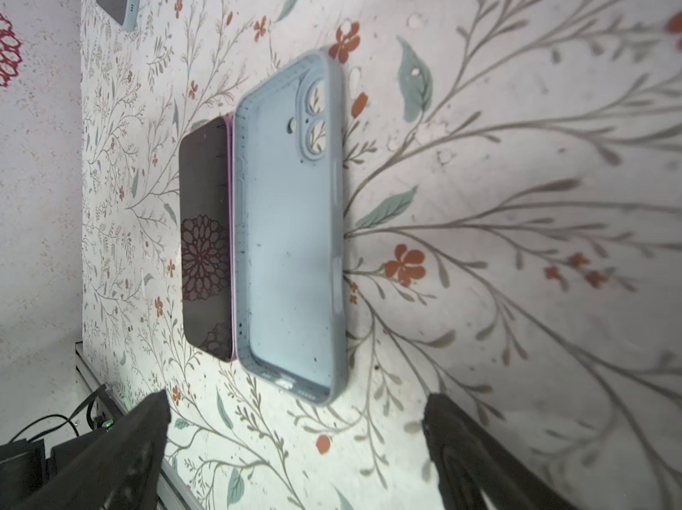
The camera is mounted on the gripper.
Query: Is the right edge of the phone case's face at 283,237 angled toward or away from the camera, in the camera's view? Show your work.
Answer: Normal (right, down, forward): [-0.59, 0.02, -0.81]
Result: Toward.
